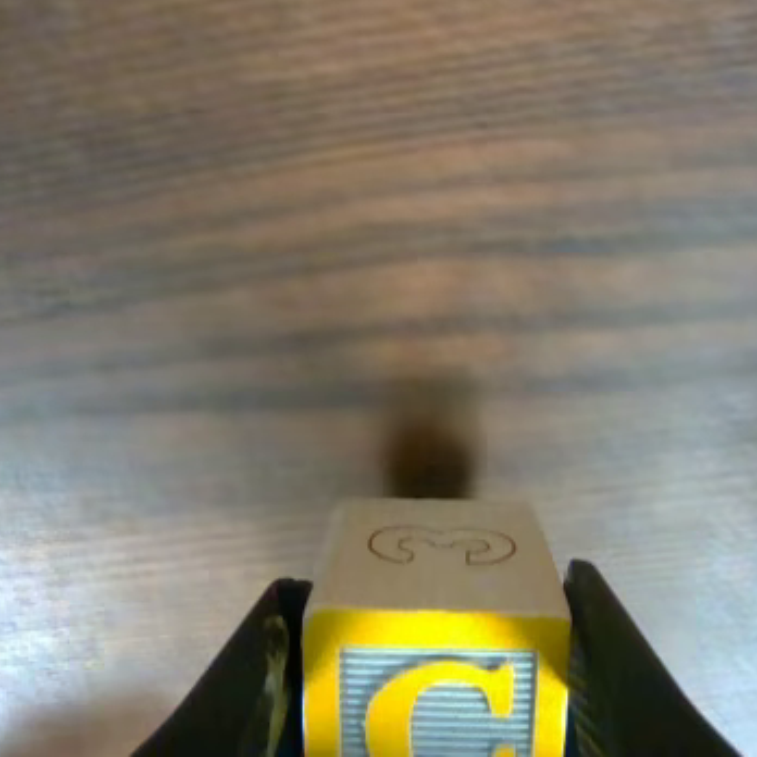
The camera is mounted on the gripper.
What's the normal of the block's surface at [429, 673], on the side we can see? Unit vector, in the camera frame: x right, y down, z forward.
x=-0.07, y=0.23, z=-0.97
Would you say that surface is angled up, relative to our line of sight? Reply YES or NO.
NO
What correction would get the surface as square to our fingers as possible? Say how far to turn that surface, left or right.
Turn it 1° right.
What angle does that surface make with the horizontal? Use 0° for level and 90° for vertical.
7°.
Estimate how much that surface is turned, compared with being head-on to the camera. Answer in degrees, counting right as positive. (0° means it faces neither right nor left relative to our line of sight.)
0
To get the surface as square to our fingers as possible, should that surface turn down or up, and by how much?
Turn it 14° down.
